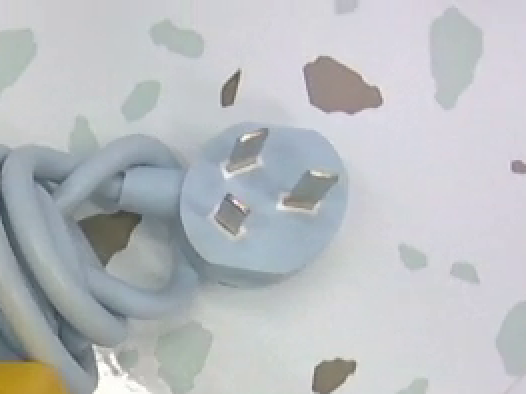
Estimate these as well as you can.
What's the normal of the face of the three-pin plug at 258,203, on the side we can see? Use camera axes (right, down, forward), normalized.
x=0.38, y=-0.25, z=-0.89
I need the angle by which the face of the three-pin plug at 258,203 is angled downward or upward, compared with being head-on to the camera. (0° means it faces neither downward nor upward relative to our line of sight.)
upward by 16°
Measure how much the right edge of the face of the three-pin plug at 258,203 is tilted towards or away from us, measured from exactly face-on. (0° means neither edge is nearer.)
away from us by 23°
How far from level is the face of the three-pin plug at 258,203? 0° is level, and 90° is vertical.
7°
